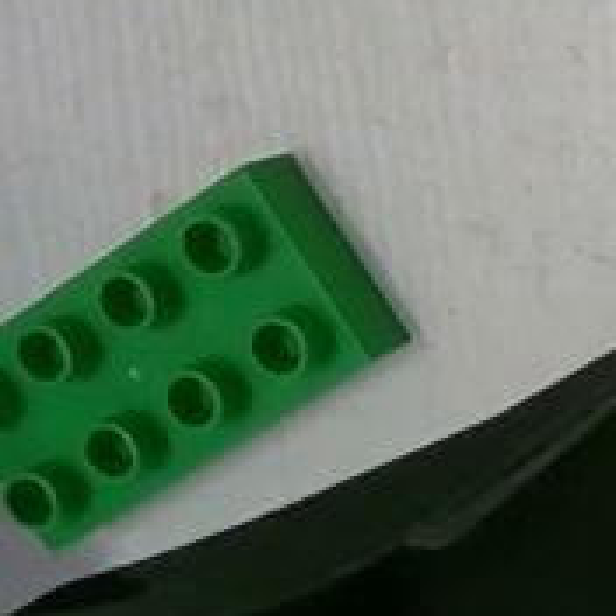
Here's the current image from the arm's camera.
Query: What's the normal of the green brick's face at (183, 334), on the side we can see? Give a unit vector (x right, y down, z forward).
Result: (-0.58, 0.26, -0.77)
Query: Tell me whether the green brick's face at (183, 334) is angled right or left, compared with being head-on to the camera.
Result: left
